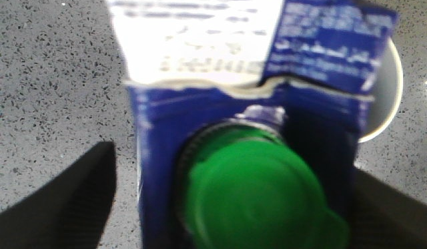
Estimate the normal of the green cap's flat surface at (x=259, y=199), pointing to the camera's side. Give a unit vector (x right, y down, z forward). (0.14, 0.07, -0.99)
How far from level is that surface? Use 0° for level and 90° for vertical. 7 degrees
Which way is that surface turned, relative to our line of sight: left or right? right
